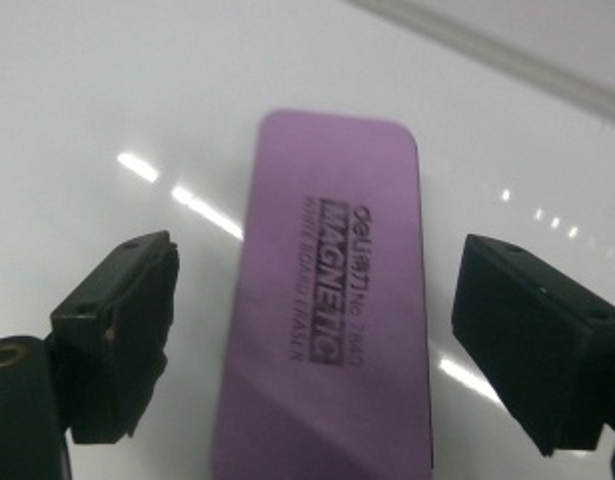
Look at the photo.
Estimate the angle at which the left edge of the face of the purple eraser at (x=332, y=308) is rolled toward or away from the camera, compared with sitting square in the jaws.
1 degree toward the camera.

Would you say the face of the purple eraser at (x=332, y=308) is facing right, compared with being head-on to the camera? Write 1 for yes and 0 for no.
1

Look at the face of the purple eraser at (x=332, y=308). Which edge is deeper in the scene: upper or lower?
The upper edge.

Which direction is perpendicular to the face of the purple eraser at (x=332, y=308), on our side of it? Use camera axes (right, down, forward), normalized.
(0.10, -0.42, -0.90)

